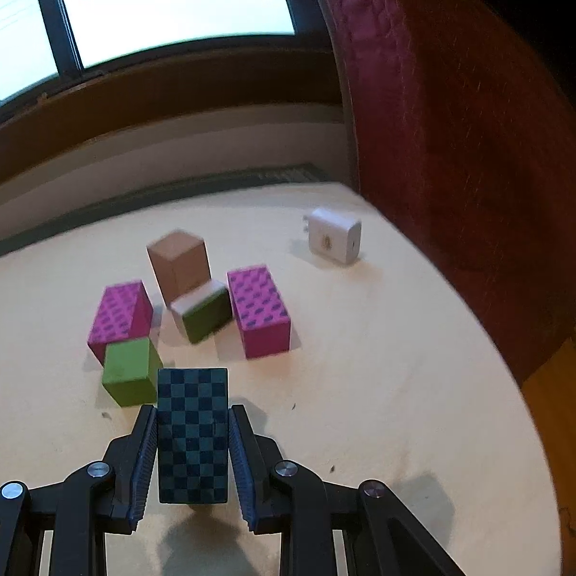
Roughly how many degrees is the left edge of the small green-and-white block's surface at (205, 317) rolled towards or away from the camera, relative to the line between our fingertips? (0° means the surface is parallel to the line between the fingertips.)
Towards the camera by 34 deg
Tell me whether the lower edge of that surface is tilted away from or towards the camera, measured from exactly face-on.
Away from the camera
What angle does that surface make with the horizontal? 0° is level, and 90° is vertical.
86 deg
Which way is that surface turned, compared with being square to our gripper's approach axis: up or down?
Down
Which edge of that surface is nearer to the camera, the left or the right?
The left edge
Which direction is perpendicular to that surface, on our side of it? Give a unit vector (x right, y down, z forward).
(0.75, 0.37, -0.55)
